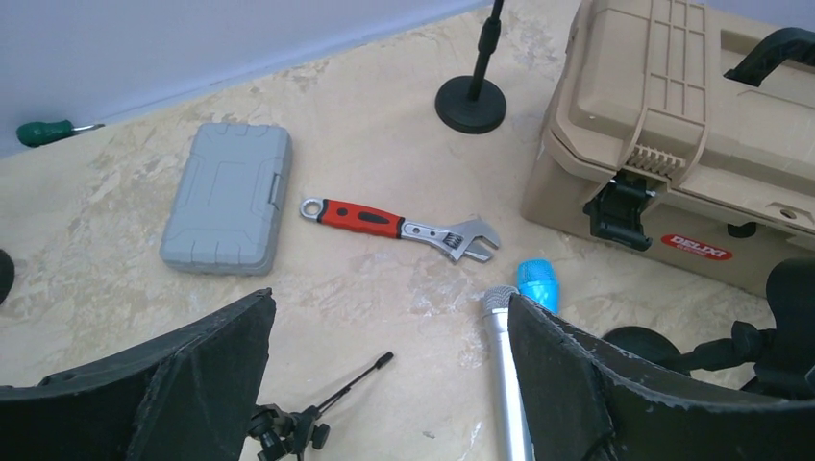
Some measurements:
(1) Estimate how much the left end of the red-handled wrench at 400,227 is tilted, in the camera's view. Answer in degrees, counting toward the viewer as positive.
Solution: -2
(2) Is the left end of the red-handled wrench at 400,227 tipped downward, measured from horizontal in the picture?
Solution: Nope
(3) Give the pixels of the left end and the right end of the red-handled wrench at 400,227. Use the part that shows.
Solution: 300,205 and 498,249
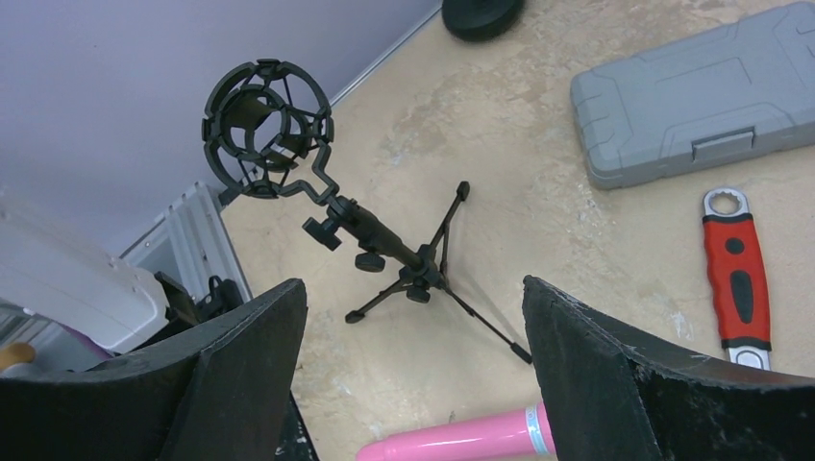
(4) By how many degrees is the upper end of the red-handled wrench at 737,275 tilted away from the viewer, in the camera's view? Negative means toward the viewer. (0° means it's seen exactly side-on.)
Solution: 17
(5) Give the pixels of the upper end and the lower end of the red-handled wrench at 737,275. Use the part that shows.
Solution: 725,187 and 750,368
